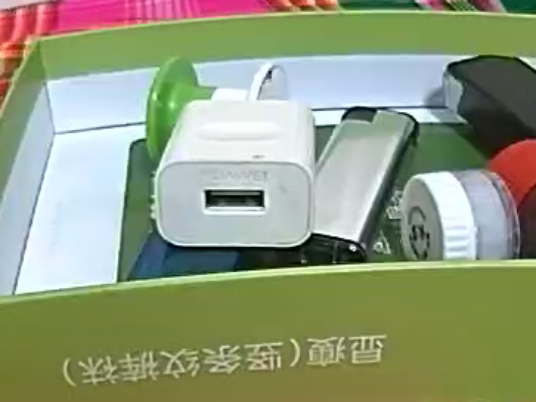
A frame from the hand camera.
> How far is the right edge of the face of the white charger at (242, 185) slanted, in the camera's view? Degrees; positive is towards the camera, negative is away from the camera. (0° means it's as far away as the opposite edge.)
4
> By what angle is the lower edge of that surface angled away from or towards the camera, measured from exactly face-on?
Away by 16°
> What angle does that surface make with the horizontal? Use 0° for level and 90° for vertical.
78°
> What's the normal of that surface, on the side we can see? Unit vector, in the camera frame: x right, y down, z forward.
x=-0.05, y=0.30, z=-0.95
